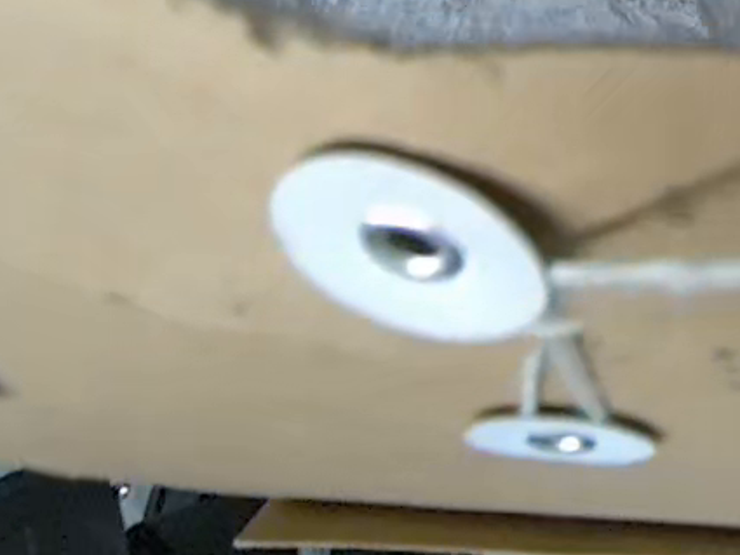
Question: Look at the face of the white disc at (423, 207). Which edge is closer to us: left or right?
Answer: right

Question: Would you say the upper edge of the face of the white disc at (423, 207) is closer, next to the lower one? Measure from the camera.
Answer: yes

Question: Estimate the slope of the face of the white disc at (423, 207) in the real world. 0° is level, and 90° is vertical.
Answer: 60 degrees

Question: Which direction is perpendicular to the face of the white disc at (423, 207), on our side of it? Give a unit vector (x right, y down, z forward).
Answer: x=-0.36, y=0.89, z=-0.30

